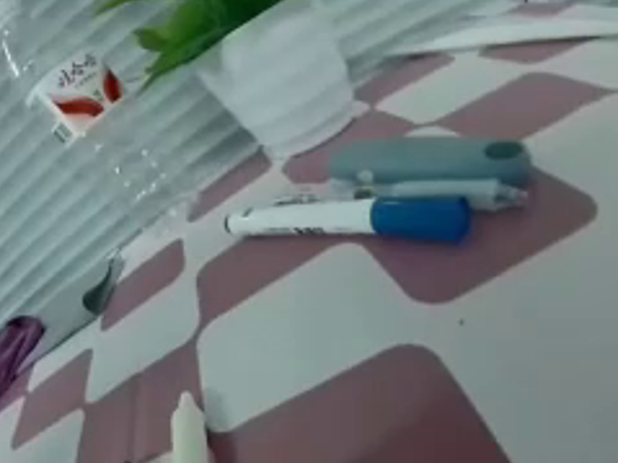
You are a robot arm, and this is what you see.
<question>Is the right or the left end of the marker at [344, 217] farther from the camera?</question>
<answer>The left end</answer>
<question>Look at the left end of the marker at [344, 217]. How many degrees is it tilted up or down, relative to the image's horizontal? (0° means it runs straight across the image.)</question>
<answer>0 degrees</answer>
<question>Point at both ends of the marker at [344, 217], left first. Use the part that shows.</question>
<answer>[226, 222] and [469, 220]</answer>
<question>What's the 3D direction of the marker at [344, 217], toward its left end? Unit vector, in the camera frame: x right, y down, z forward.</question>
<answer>x=-0.73, y=-0.01, z=0.68</answer>
